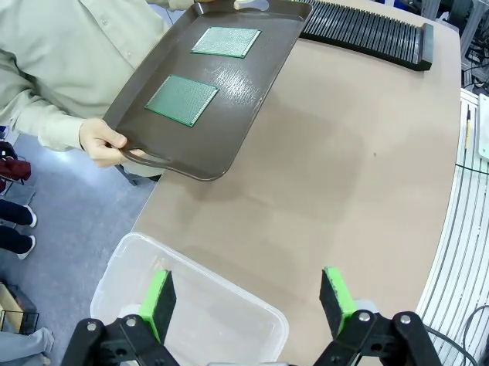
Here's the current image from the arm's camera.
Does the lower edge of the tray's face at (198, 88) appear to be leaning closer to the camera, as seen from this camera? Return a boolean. True
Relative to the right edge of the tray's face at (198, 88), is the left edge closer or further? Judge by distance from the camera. Further
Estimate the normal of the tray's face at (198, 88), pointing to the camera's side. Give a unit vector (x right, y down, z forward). x=-0.26, y=-0.36, z=-0.90
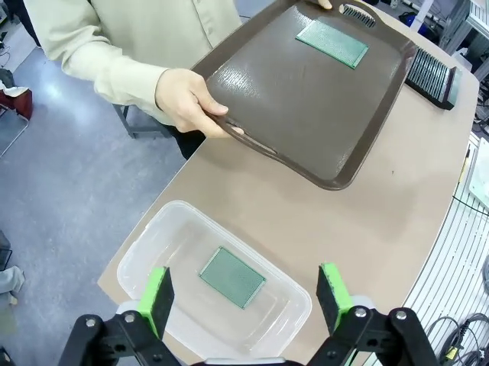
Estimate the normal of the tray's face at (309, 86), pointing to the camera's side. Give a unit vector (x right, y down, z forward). x=-0.08, y=-0.26, z=-0.96
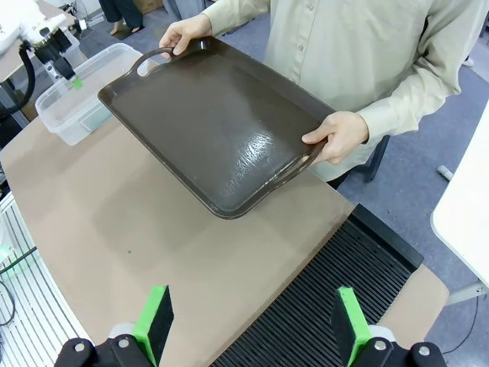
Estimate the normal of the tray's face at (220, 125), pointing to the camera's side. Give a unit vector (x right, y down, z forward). x=0.05, y=-0.54, z=-0.84
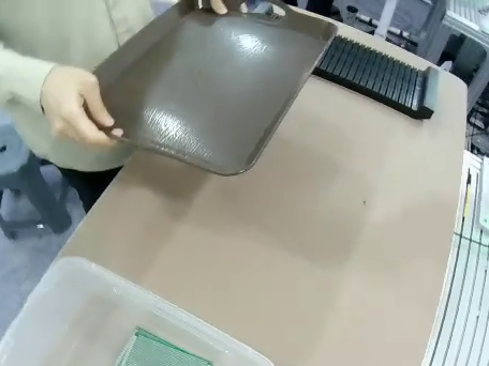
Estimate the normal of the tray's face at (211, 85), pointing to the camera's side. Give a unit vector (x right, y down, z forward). x=0.00, y=-0.59, z=-0.81
